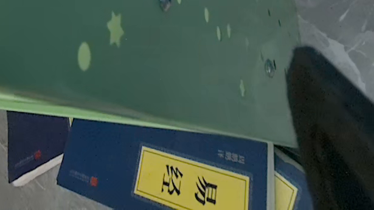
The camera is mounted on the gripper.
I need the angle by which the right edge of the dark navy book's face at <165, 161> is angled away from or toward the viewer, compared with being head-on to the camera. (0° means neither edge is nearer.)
27 degrees toward the viewer
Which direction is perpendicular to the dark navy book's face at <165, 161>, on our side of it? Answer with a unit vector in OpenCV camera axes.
(-0.42, -0.18, -0.89)
